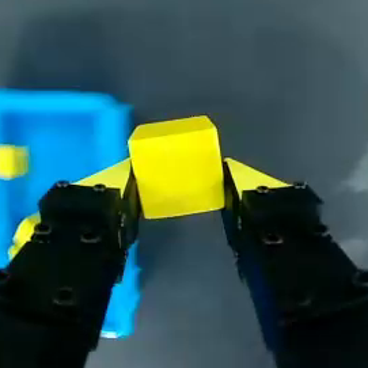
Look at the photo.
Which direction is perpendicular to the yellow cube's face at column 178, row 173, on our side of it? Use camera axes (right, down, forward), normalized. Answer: x=0.09, y=0.41, z=-0.91
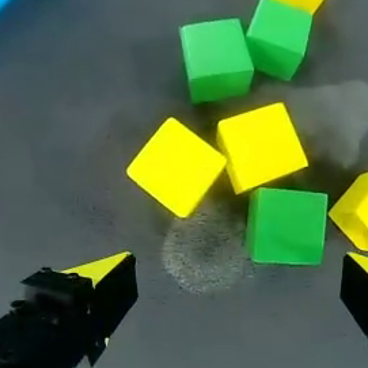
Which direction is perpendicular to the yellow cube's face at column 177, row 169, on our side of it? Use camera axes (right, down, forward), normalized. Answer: x=-0.05, y=-0.04, z=-1.00
